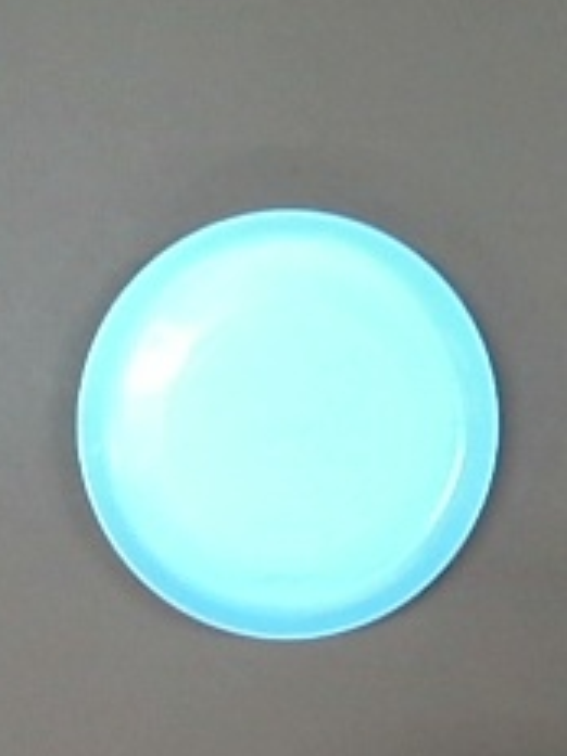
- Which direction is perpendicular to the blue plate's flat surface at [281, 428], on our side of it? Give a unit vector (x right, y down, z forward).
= x=-0.02, y=-0.02, z=-1.00
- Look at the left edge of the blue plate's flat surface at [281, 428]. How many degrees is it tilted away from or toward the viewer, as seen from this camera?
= Away by 1°.
